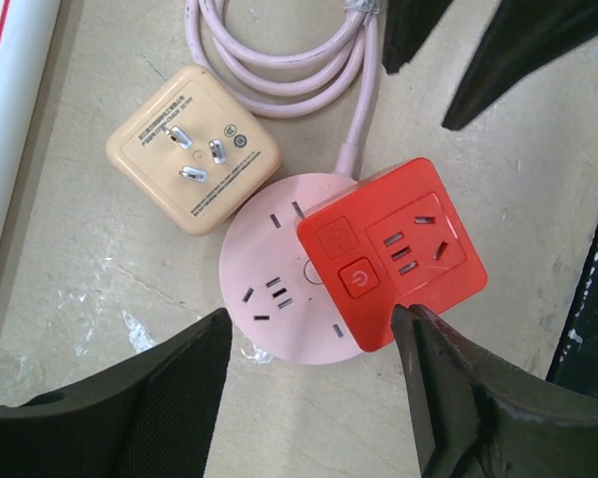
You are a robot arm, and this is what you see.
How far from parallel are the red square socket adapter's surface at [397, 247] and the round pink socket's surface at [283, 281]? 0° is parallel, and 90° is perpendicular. 1 degree
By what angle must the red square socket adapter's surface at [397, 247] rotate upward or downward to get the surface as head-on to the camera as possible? turn it up by 5 degrees
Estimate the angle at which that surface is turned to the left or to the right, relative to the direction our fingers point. right by 9 degrees
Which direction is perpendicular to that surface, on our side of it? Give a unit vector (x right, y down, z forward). (0.02, 0.07, -1.00)
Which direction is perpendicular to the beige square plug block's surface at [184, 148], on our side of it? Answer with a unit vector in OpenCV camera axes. (0.05, 0.13, -0.99)
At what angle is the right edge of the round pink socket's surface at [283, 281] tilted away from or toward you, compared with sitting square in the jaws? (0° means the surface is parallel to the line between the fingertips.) away by 7 degrees
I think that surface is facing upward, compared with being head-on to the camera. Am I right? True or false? false
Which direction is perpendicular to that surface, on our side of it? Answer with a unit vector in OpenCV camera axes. (0.03, 0.08, -1.00)
